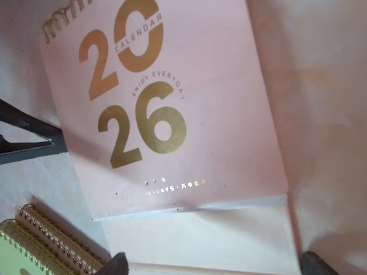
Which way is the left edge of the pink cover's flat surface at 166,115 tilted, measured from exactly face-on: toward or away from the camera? Away from the camera
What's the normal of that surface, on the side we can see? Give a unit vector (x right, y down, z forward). x=-0.51, y=0.13, z=-0.85
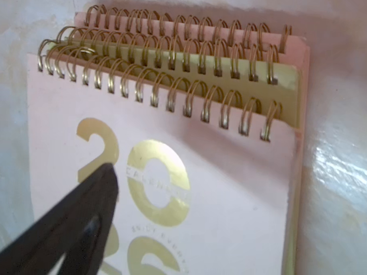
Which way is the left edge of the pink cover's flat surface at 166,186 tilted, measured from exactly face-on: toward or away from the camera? Away from the camera
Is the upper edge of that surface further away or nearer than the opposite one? Nearer
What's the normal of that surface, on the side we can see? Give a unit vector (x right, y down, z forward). x=-0.56, y=0.40, z=-0.73
